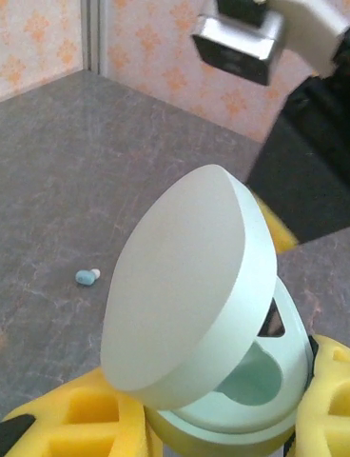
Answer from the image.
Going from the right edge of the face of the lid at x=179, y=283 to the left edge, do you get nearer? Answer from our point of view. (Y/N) N
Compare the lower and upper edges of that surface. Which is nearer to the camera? the lower edge
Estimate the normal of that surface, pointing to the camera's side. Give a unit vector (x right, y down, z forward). x=-0.73, y=-0.55, z=-0.40
